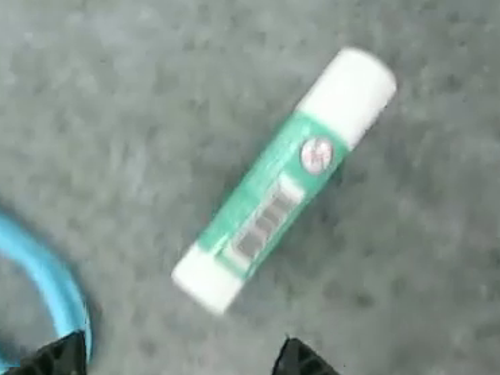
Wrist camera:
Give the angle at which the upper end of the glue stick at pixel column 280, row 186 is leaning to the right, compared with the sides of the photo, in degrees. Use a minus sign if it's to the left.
36

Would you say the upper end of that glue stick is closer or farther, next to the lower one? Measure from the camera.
Farther.

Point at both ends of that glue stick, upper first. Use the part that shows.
column 374, row 56 and column 196, row 301

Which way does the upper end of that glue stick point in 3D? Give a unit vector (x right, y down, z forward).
(0.57, -0.81, 0.15)

